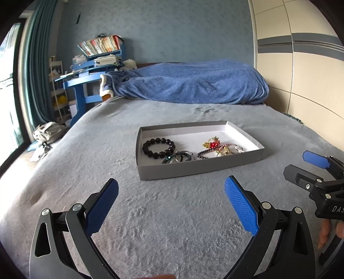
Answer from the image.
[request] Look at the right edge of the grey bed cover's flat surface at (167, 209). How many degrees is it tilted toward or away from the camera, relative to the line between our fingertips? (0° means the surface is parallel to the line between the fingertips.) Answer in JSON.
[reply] {"direction": "toward", "degrees": 1}
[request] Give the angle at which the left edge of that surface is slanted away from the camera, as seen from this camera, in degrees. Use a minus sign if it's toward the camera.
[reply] 2
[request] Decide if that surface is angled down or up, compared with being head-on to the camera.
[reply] up
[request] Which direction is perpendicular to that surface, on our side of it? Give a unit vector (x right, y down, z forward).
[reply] [0.00, -0.88, -0.47]
